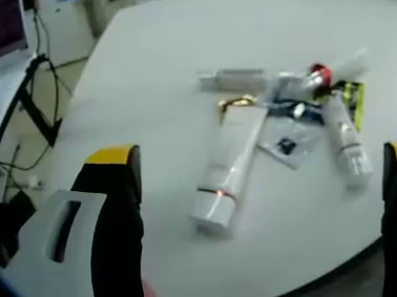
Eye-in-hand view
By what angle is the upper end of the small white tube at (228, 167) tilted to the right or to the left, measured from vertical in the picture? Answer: Right by 18 degrees.
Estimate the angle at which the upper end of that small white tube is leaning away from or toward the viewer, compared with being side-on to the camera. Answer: Away by 39 degrees.
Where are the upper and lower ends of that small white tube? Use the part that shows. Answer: (248, 102) and (208, 230)
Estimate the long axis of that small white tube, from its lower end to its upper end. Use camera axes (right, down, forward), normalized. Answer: x=0.35, y=-0.72, z=0.59
